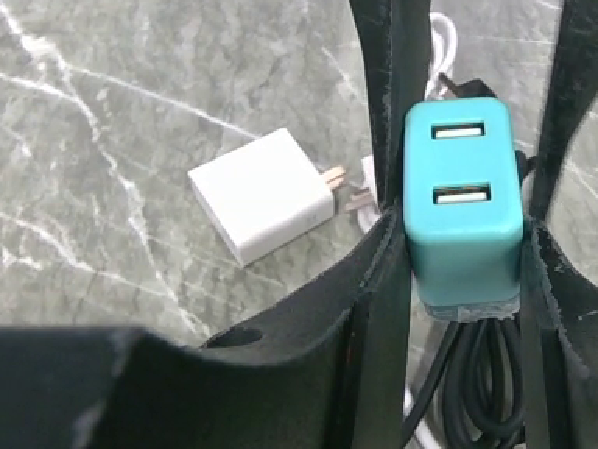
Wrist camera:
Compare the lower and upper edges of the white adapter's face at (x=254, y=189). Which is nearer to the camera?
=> Lower
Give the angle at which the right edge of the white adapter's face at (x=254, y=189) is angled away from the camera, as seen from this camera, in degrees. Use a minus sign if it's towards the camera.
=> -5
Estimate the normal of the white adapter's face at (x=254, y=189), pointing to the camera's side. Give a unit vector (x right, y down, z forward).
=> x=-0.02, y=-0.42, z=-0.91
